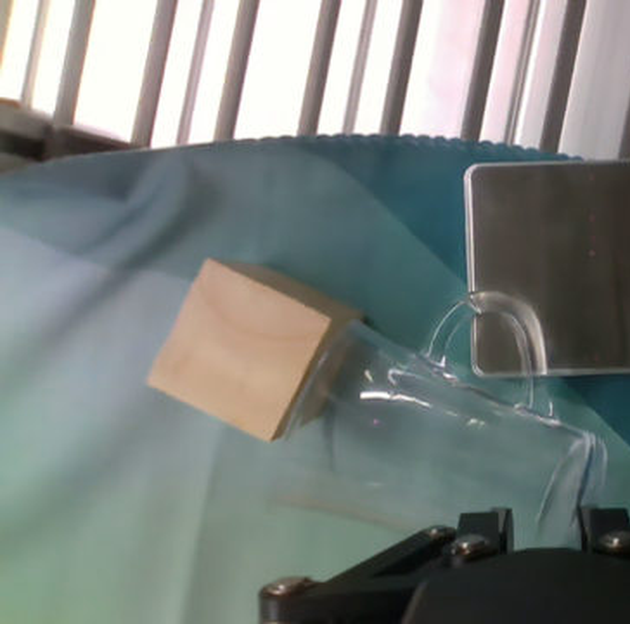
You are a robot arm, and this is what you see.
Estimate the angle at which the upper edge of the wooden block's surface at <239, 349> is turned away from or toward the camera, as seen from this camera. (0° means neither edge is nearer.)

Toward by 3°

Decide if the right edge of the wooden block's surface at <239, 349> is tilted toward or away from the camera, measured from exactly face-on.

Toward

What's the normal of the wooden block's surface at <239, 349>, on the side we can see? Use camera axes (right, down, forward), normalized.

(-0.31, 0.00, -0.95)

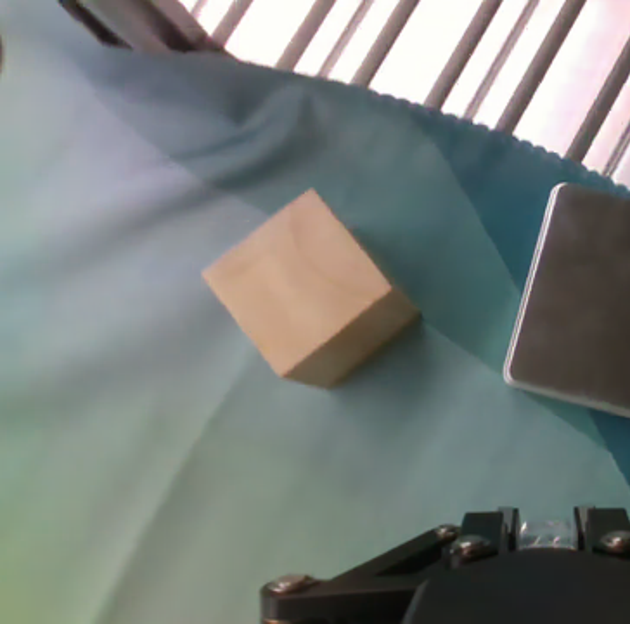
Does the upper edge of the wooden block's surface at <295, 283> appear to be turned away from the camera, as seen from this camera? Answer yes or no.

Yes

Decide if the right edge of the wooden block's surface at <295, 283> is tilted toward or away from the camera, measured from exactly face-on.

Toward

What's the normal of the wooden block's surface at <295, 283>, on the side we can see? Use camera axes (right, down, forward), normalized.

(-0.31, -0.19, -0.93)

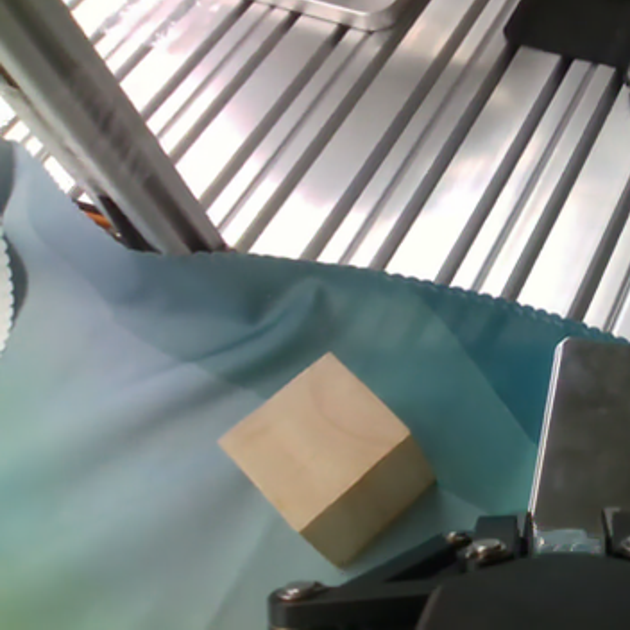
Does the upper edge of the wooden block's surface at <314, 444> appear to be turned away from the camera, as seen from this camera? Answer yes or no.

Yes

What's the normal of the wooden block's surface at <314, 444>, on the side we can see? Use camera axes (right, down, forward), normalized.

(-0.28, -0.52, -0.81)

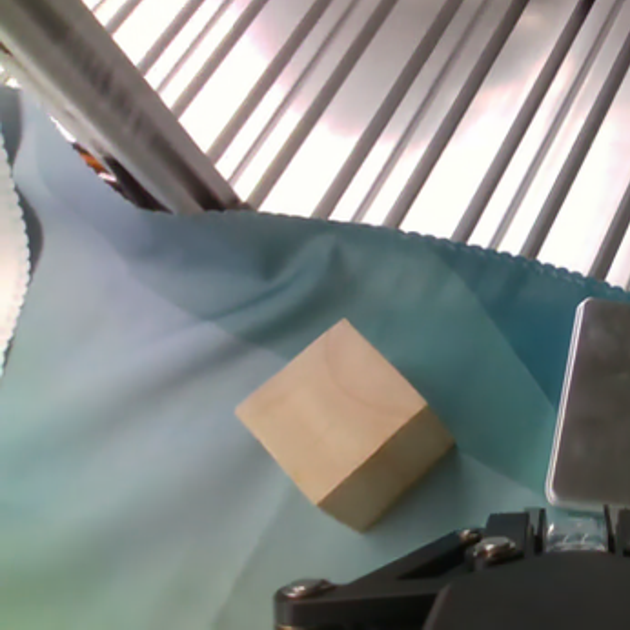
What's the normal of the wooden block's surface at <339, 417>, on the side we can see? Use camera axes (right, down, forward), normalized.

(-0.33, -0.42, -0.85)

